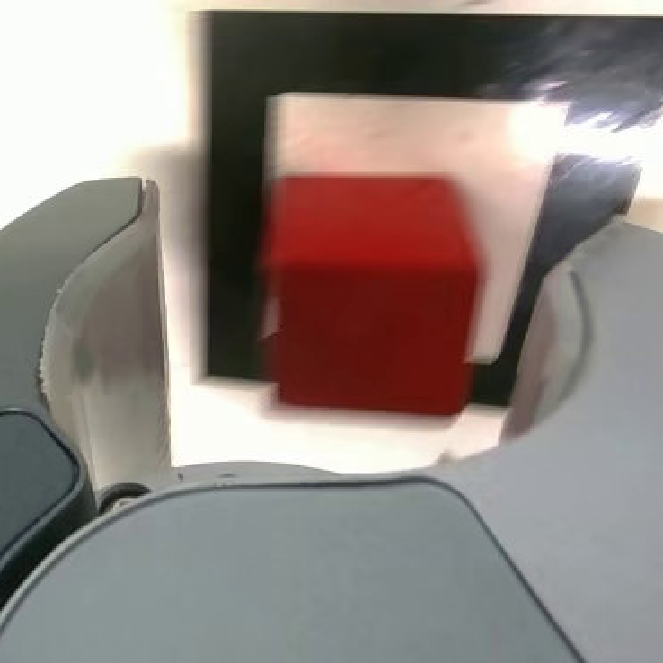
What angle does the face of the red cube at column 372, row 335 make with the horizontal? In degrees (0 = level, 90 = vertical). 2 degrees.
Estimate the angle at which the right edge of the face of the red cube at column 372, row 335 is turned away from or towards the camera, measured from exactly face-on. Away by 3 degrees.
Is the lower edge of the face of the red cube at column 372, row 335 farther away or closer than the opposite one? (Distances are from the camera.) Farther away.
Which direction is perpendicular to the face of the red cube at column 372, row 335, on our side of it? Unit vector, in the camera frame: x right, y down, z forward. x=-0.01, y=0.58, z=-0.81
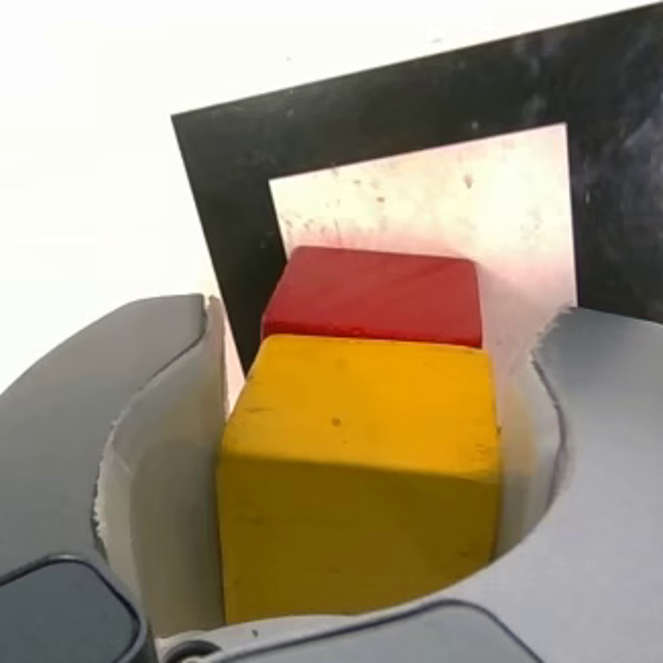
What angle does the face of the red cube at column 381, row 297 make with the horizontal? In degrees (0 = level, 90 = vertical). 89 degrees.
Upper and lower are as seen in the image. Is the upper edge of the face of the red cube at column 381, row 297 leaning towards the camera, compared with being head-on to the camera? No.
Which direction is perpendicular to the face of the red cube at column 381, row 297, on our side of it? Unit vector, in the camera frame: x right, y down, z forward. x=0.04, y=-0.89, z=-0.44
